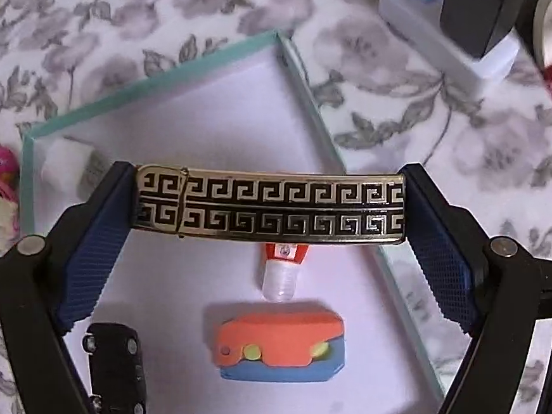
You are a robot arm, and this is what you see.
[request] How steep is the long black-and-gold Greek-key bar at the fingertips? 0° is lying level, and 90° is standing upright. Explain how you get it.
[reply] Ends: right (404, 207); left (134, 199)
Axis, left to right (right, down, forward): (1.00, 0.03, -0.05)
Up: (-0.18, -0.26, -0.95)
Result: 8 degrees
